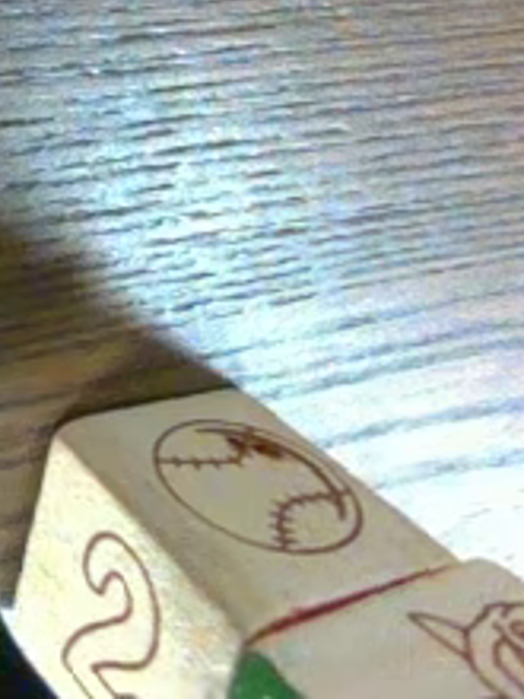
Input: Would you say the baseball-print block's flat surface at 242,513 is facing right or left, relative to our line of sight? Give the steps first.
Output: Normal (right, down, forward): x=0.20, y=-0.86, z=-0.47
Result: Right
